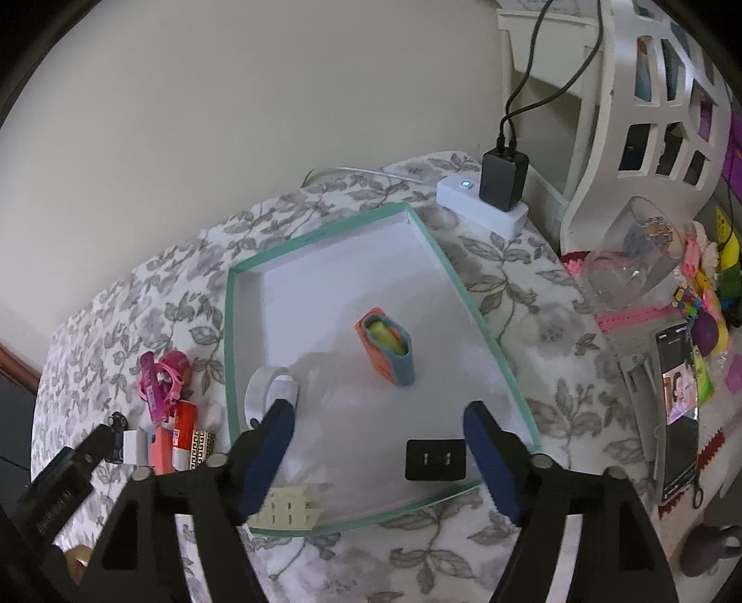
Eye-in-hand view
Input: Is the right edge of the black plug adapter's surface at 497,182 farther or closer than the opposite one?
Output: Closer
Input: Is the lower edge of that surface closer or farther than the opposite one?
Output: Farther
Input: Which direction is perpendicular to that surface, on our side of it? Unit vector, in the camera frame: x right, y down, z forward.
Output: x=-0.67, y=0.66, z=-0.35
